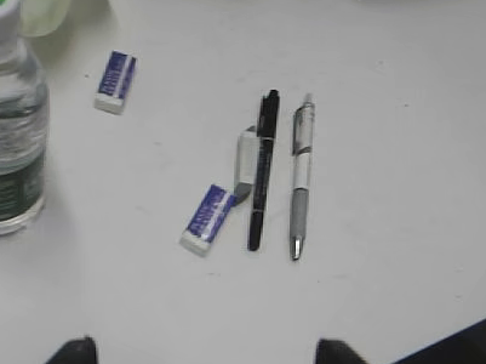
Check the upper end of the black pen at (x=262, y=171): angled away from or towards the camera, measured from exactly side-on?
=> Away
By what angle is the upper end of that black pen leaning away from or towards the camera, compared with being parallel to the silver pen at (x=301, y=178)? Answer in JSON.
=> {"direction": "none", "degrees": 0}
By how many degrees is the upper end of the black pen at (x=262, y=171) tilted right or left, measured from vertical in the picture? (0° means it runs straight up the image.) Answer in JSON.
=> {"direction": "right", "degrees": 6}
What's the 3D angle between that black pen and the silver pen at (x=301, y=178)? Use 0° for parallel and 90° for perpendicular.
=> 1°
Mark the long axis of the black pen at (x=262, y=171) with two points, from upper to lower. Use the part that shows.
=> (x=271, y=90) and (x=254, y=251)
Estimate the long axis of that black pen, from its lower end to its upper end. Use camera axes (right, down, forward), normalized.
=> (0.10, -0.84, 0.53)
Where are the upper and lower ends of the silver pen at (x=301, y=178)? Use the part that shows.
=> (x=306, y=93) and (x=296, y=260)
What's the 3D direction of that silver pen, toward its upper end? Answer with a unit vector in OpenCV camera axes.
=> (0.09, -0.84, 0.53)
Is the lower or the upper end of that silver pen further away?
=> Upper
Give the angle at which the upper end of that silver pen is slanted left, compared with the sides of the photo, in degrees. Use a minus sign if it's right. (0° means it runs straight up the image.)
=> -3
